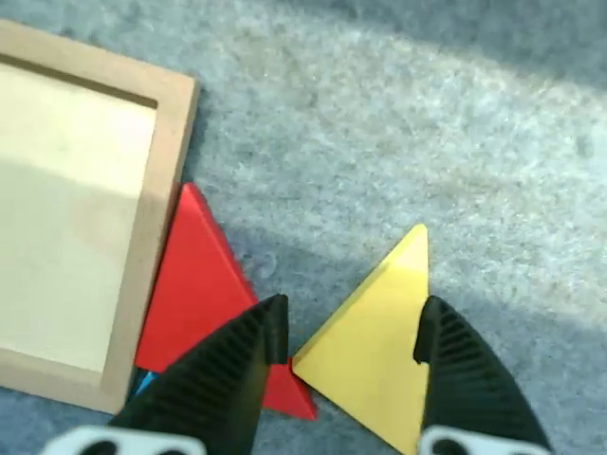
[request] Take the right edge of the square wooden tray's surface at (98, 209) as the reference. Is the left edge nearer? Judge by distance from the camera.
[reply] nope
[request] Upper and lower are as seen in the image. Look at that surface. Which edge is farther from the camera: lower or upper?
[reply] lower
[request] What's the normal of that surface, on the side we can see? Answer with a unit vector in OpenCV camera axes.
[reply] x=-0.13, y=0.19, z=-0.97
